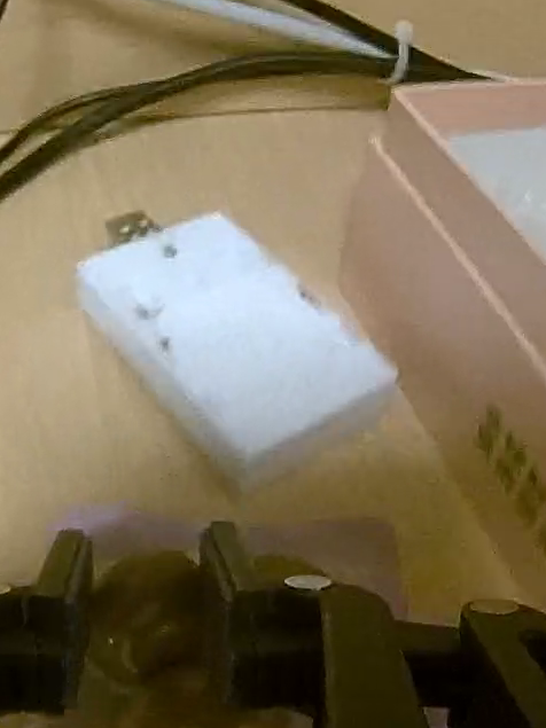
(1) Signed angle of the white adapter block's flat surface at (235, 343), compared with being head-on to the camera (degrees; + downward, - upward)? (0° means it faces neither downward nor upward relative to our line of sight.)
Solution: -43
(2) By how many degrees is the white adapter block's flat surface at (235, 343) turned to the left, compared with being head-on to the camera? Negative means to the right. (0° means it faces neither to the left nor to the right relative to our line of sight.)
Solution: -6
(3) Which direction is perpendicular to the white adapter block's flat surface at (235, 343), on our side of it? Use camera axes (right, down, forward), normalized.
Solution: x=0.11, y=-0.66, z=-0.75
